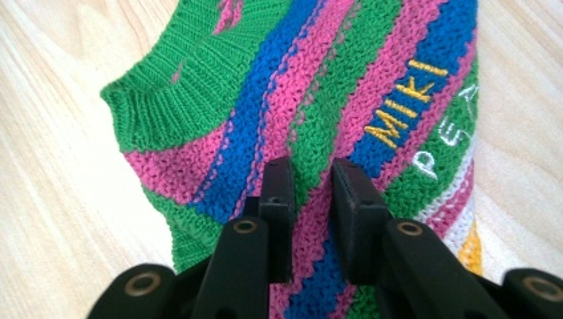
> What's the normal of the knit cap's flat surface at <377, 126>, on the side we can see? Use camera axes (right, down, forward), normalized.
[-0.06, -0.08, -1.00]
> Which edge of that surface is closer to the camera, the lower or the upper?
The lower edge.
